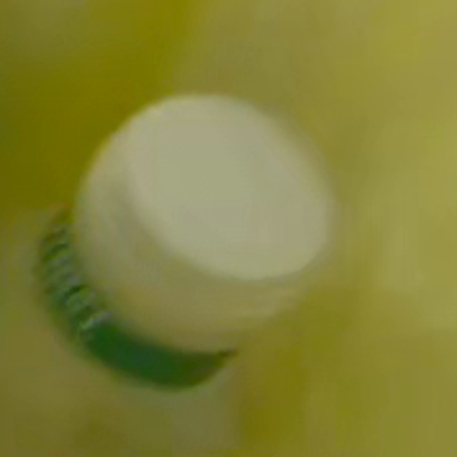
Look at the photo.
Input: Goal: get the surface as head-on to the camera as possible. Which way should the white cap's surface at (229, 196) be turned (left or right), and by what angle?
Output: turn it left by 16 degrees
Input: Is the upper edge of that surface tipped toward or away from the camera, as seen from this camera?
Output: away from the camera
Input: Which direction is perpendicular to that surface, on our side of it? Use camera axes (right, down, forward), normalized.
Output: [0.24, -0.47, -0.85]
